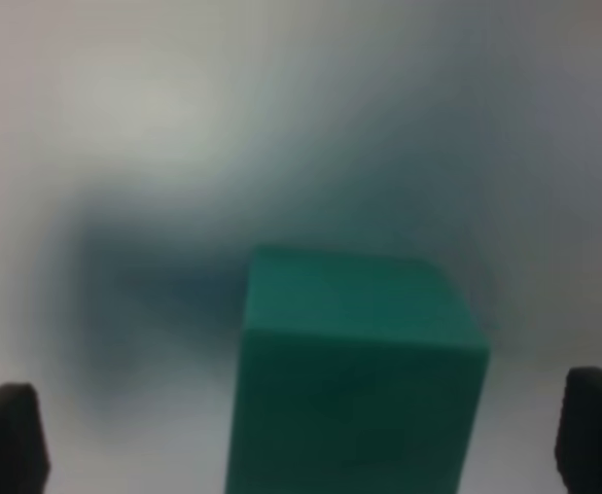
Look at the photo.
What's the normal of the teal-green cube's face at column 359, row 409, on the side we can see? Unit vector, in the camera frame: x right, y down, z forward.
x=0.03, y=0.30, z=-0.95
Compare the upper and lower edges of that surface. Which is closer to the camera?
Upper.
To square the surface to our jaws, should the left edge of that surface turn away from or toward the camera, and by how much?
Turn it toward the camera by 1°.
